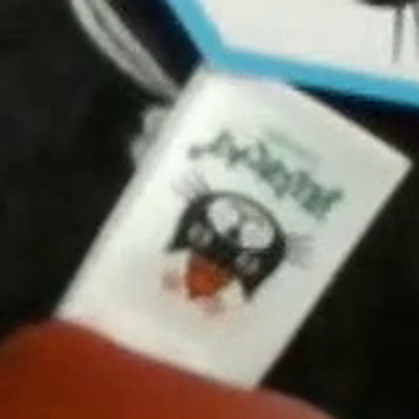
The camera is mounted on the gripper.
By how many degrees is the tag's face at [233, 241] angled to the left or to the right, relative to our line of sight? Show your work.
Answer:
Normal (right, down, forward): x=0.23, y=0.16, z=-0.96
Result: Right by 14°
